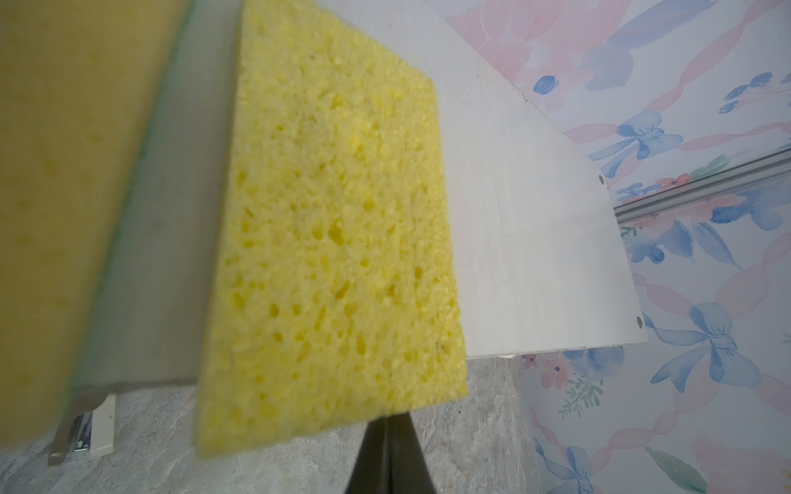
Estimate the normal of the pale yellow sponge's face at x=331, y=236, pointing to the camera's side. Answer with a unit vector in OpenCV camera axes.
(0.61, -0.28, -0.74)
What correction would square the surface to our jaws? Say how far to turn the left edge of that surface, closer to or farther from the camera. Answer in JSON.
{"turn": "farther", "degrees": 36}
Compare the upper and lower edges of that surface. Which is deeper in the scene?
The upper edge.
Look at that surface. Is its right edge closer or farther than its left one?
Farther.
